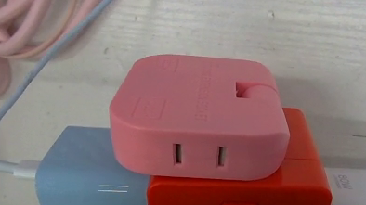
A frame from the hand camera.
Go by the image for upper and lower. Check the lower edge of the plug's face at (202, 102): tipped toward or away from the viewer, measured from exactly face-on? Toward the viewer.
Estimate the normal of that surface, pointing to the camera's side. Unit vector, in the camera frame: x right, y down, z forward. x=0.01, y=-0.89, z=-0.45
